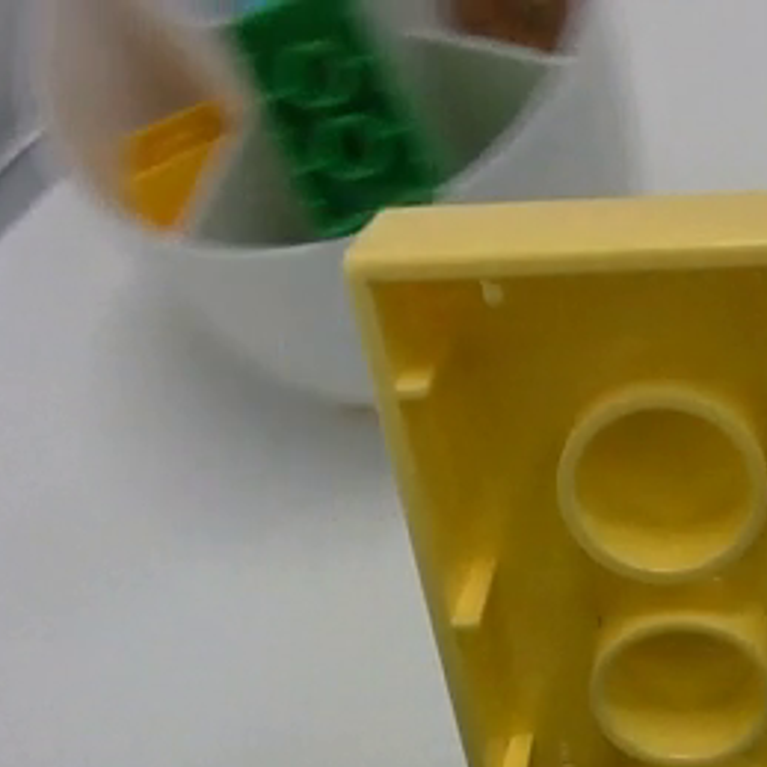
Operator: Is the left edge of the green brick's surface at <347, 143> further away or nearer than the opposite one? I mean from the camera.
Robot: further away
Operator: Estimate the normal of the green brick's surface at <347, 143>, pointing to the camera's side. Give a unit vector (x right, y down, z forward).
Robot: (-0.19, 0.06, -0.98)
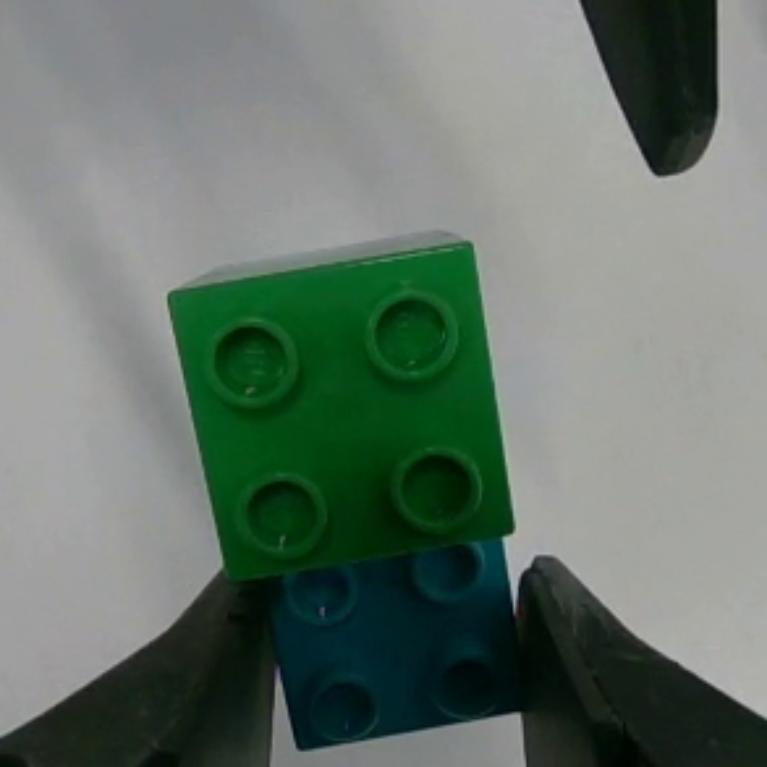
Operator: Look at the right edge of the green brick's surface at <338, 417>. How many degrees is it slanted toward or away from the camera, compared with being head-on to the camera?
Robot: 3° toward
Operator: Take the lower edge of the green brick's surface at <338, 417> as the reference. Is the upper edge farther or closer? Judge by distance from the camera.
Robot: closer
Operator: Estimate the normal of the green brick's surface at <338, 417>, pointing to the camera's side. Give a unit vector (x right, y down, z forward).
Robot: (-0.01, 0.15, -0.99)
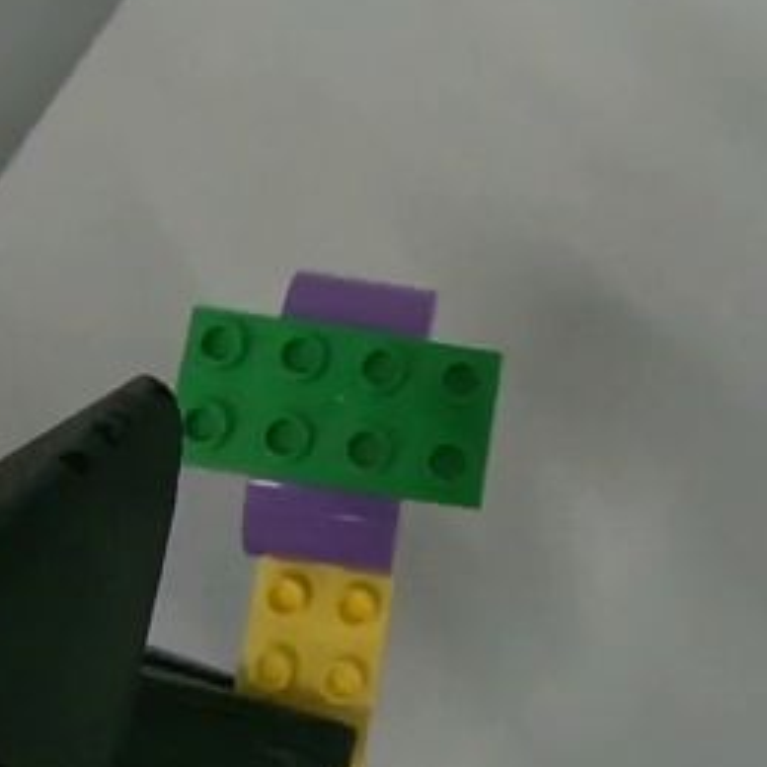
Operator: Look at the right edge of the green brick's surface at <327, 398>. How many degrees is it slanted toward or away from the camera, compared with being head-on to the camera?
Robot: 7° toward
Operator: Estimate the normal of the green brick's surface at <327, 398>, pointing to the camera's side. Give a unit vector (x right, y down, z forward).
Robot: (-0.08, -0.01, -1.00)
